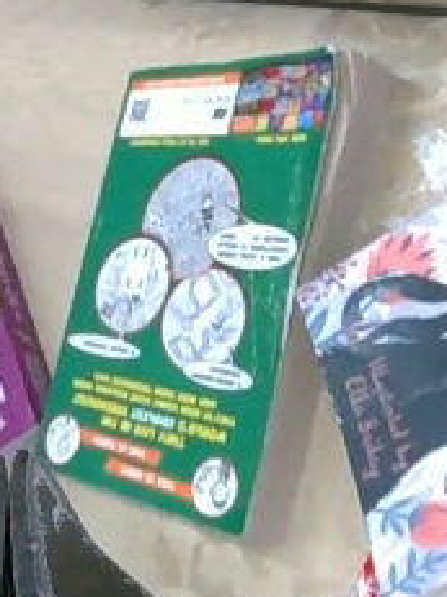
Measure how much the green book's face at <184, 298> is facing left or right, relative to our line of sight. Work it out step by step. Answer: Normal (right, down, forward): (-0.61, -0.23, -0.76)
Result: 41 degrees left
